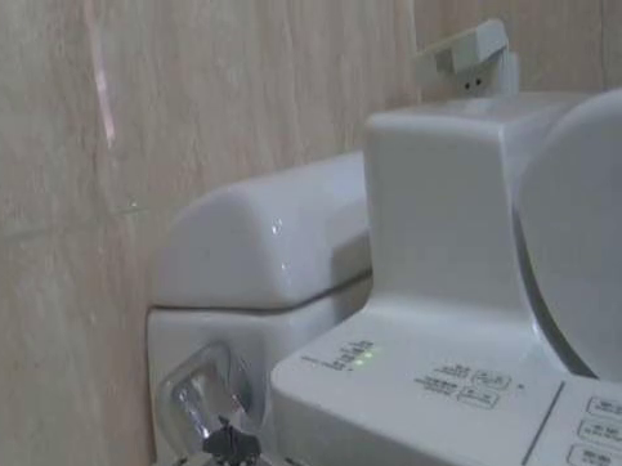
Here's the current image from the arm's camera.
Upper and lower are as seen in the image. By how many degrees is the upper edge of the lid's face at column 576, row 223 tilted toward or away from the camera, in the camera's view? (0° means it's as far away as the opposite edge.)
Toward by 7°
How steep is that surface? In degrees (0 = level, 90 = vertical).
88°
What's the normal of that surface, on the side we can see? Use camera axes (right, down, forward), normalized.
(-0.53, 0.12, -0.84)
